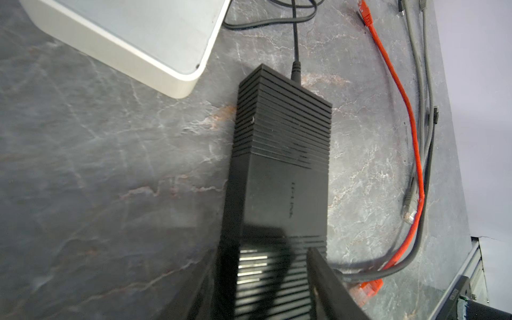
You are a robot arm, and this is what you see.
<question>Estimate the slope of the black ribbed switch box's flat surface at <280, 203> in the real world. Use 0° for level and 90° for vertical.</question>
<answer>1 deg.</answer>
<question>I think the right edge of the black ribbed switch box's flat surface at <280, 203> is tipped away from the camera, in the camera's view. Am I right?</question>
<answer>Yes.</answer>
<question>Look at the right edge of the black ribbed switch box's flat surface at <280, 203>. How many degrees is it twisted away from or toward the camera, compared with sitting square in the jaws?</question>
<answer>32 deg away from the camera.</answer>
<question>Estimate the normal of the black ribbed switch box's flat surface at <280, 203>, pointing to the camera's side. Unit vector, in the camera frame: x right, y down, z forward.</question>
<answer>(0.52, -0.10, -0.85)</answer>
